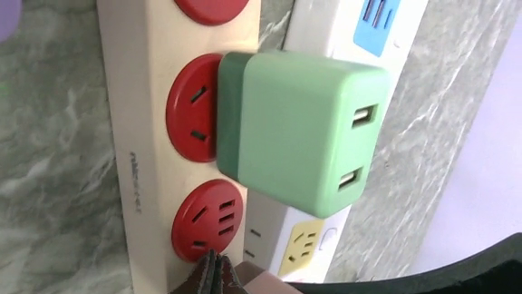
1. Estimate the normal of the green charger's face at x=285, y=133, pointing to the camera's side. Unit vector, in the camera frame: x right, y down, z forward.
x=-0.64, y=0.20, z=-0.74
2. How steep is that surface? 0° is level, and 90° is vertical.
87 deg.
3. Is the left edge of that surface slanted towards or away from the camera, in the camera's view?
Away from the camera.
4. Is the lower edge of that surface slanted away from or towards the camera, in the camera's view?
Away from the camera.
